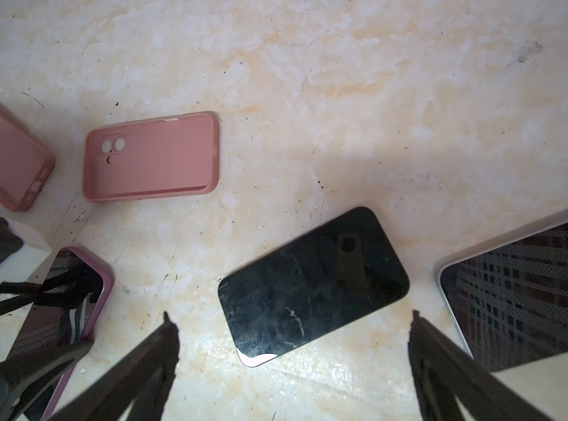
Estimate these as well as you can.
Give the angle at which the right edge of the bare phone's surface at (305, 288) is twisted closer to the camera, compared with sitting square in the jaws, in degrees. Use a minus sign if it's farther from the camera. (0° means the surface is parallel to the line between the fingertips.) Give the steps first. Normal (right, down, forward): (-0.25, -0.14, -0.96)
Line between the fingertips: (1.00, 0.00, -0.03)
Result: 13
